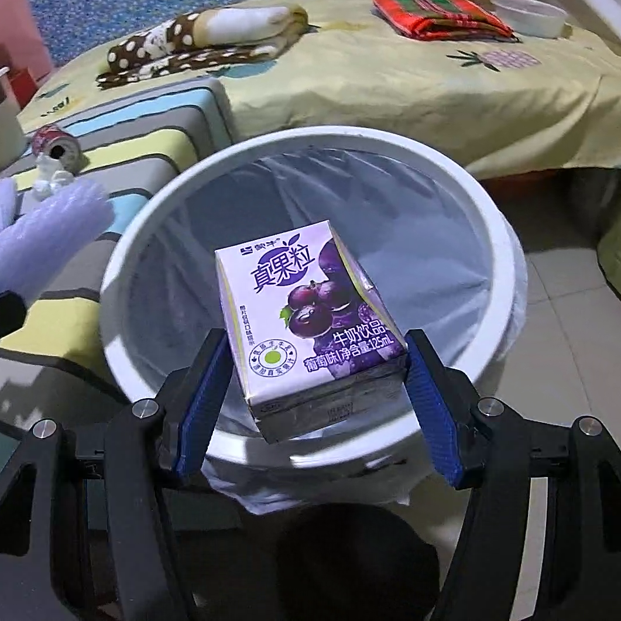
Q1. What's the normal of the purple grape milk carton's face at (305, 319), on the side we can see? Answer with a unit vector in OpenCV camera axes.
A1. [-0.09, -0.63, -0.78]

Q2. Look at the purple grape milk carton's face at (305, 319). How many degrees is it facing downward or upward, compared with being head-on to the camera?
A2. Up by 37°

